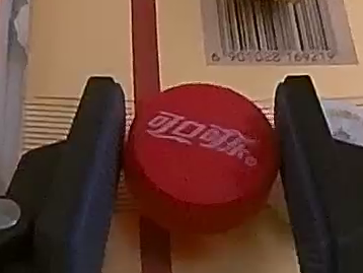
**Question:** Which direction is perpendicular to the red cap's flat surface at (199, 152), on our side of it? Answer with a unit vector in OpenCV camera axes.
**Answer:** (0.08, -0.48, -0.87)

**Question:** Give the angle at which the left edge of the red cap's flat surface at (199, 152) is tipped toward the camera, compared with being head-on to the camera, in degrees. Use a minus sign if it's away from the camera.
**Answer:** 6

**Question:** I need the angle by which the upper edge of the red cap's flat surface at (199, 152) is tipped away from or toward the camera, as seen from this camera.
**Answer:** away by 27°

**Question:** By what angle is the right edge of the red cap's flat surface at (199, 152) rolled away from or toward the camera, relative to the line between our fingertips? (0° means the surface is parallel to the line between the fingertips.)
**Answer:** away by 5°

